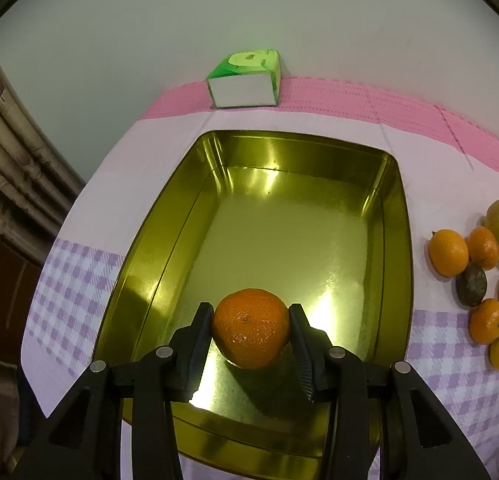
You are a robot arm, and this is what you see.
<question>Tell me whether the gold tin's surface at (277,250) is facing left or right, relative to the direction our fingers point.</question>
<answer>left</answer>
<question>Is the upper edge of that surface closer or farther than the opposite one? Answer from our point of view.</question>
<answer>farther</answer>
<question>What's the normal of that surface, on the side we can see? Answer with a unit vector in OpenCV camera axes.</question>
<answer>x=-0.13, y=-0.48, z=-0.87</answer>
